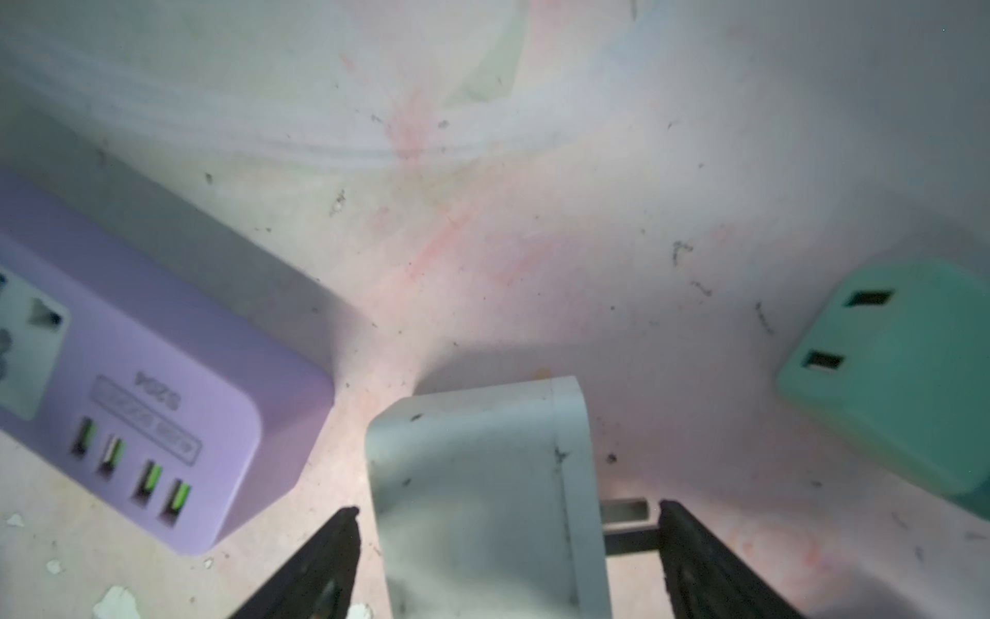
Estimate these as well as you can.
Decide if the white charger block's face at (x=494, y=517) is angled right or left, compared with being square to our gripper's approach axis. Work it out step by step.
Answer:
Normal (right, down, forward): x=-0.15, y=0.00, z=-0.99
Fingers: x=0.02, y=-0.42, z=0.91
Result: left
